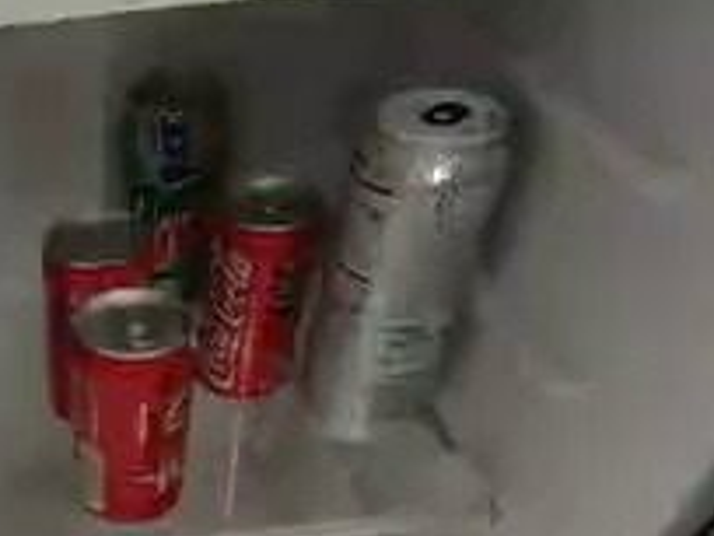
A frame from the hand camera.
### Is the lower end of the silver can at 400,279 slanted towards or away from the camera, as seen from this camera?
away

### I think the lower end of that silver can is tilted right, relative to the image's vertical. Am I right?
no

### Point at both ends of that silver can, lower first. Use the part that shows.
347,439 and 461,90

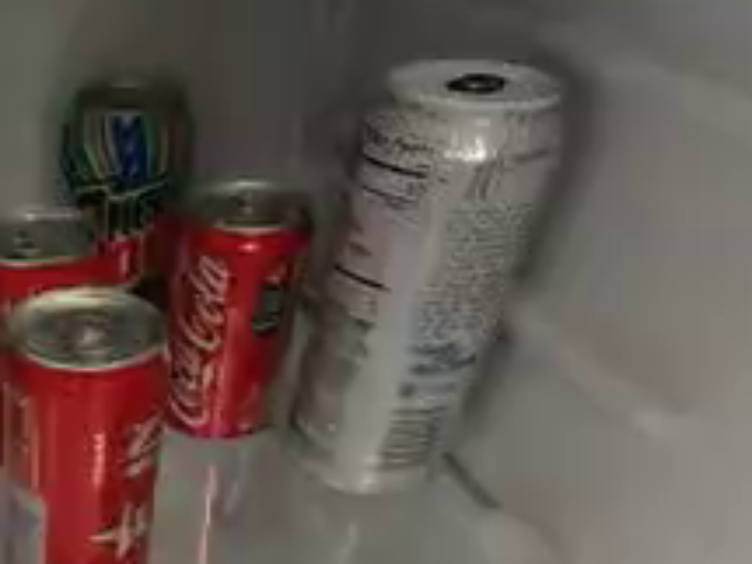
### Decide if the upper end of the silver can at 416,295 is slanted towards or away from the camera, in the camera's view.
towards

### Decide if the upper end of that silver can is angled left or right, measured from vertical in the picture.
right

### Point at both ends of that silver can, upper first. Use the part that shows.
500,63 and 345,489

